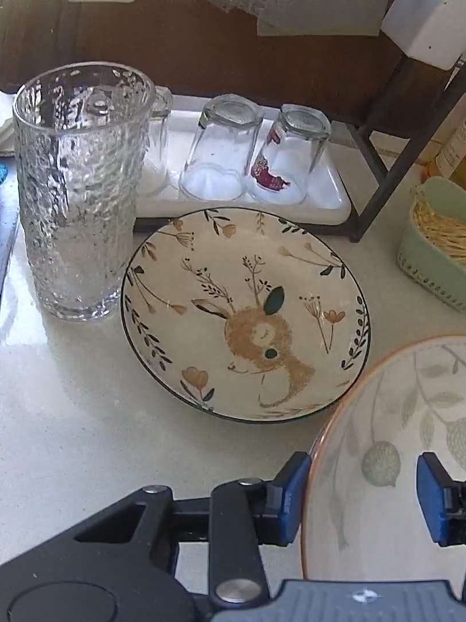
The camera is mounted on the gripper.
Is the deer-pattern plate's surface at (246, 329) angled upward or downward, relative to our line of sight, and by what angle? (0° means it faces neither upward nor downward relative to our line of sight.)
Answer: 32° up
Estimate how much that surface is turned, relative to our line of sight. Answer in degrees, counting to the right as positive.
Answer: 16
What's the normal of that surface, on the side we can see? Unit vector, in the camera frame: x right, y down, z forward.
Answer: (0.21, -0.55, -0.81)
